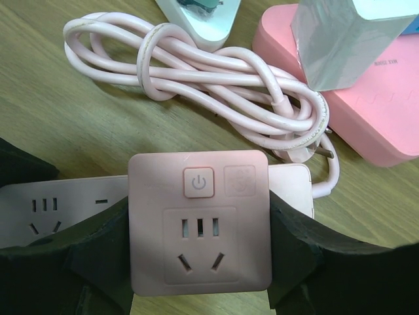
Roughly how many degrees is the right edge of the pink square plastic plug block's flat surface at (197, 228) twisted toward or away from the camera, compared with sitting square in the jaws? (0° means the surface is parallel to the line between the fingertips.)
away by 4 degrees
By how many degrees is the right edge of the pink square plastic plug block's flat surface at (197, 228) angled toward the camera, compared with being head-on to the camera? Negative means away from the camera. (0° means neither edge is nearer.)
0
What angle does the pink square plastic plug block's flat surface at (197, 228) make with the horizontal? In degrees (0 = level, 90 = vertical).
2 degrees
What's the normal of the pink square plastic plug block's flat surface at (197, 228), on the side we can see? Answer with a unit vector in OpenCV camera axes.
[0.05, -0.05, -1.00]
